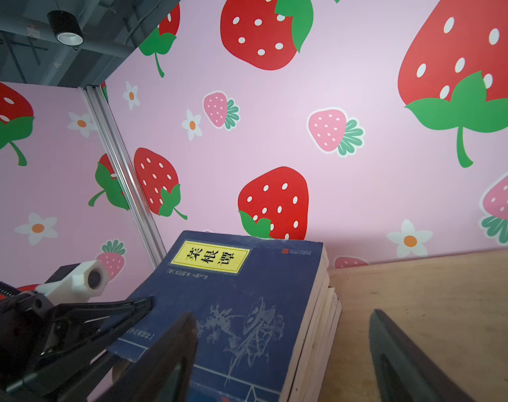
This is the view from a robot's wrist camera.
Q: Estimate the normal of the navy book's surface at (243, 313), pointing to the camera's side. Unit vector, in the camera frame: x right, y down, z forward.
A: x=-0.28, y=-0.83, z=-0.49
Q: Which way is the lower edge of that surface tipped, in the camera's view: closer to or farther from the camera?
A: closer to the camera
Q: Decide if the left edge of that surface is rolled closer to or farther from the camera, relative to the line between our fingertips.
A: farther from the camera
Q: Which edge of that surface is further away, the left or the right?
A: the left edge
